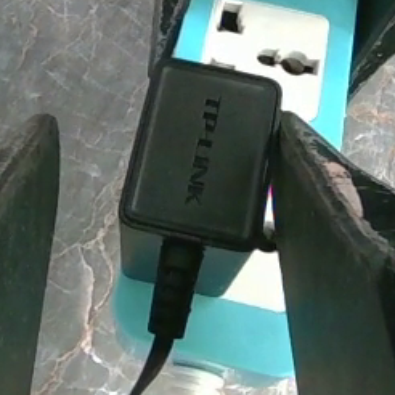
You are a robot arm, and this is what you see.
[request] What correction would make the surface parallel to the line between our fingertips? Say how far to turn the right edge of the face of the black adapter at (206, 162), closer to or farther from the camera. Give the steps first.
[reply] Normal (right, down, forward): (0.10, -0.12, -0.99)
Line between the fingertips: (1.00, -0.01, 0.04)
Result: turn it 4° closer to the camera
